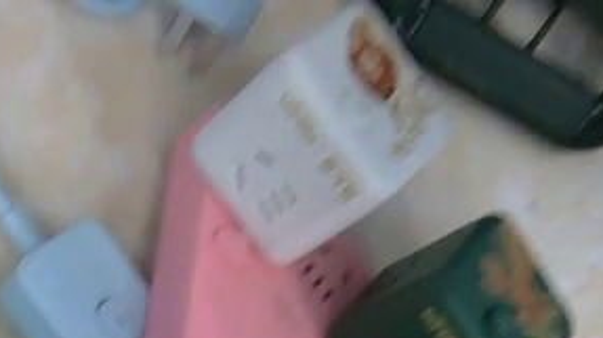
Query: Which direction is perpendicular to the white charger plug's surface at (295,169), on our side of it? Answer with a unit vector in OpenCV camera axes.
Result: x=-0.49, y=0.39, z=-0.78
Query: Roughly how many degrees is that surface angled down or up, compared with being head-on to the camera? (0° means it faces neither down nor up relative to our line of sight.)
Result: 27° down
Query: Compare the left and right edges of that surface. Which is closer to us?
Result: right
